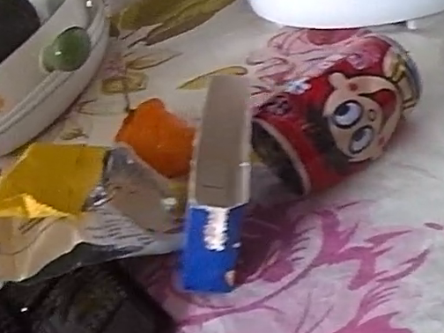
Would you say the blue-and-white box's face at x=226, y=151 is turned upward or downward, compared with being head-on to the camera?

Upward

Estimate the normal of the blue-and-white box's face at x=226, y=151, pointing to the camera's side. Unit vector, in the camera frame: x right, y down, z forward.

x=0.08, y=-0.75, z=-0.65

